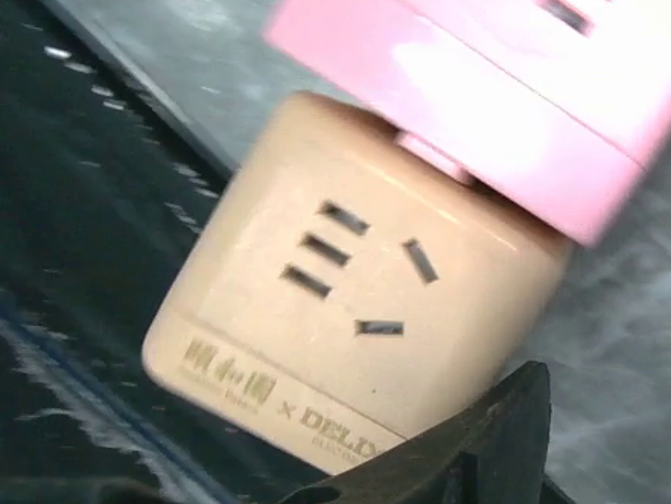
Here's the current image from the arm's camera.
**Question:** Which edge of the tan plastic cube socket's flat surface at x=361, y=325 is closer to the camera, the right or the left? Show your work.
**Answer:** Normal (right, down, forward): (-0.39, 0.12, -0.91)
Result: Right.

